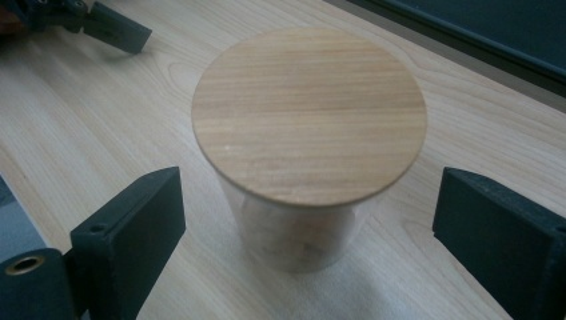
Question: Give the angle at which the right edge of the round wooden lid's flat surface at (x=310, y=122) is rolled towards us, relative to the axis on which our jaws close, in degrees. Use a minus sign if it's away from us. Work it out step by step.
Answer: Normal (right, down, forward): x=-0.01, y=-0.53, z=-0.84
Line between the fingertips: x=1.00, y=0.01, z=0.01
Result: 1

